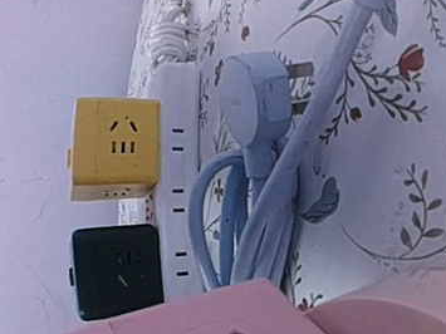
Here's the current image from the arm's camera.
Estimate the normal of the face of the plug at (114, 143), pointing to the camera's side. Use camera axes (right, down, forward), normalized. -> [0.35, -0.22, -0.91]
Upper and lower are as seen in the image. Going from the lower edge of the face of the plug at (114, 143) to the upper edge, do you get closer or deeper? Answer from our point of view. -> Deeper.
